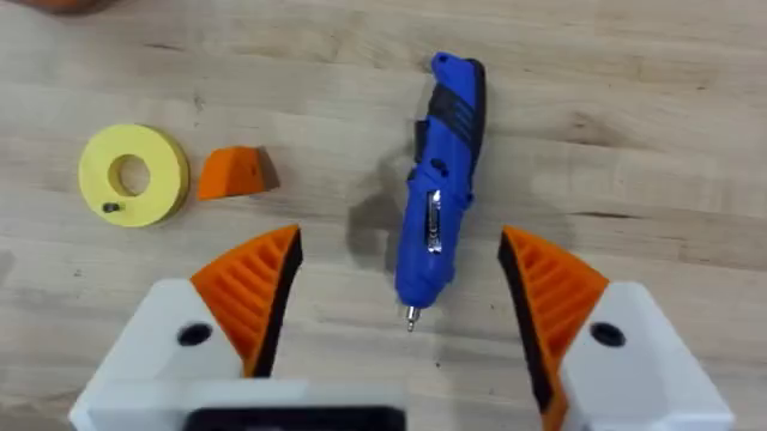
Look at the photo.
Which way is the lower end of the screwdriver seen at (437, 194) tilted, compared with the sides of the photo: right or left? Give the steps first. Ends: lower (409, 328); upper (466, 56)
Result: Left.
